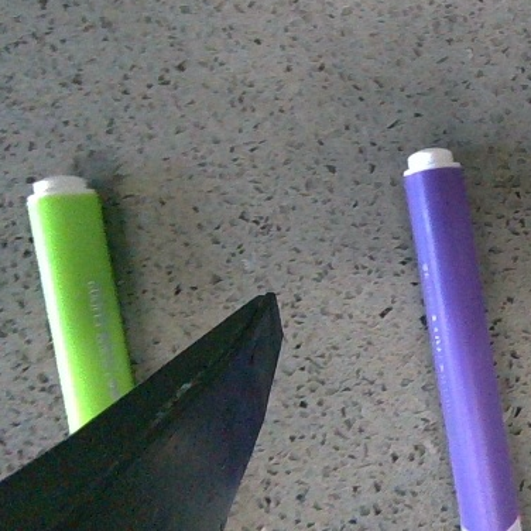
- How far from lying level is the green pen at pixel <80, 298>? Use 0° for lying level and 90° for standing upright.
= 2 degrees
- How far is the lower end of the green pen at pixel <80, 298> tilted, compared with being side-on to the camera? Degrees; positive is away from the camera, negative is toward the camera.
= -2
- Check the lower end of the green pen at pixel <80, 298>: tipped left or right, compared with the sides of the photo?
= Right
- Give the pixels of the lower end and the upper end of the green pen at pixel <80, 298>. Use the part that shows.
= <104, 421> and <56, 176>
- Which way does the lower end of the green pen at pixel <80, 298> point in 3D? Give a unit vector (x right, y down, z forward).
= x=0.21, y=0.98, z=-0.02
